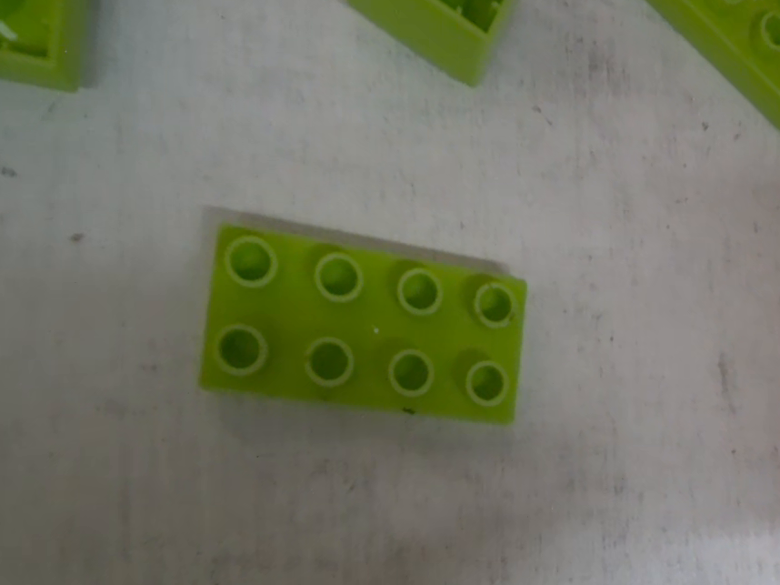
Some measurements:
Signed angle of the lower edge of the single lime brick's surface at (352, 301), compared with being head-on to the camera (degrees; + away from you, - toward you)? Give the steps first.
Normal (right, down, forward): x=0.03, y=-0.22, z=-0.98
Result: -12
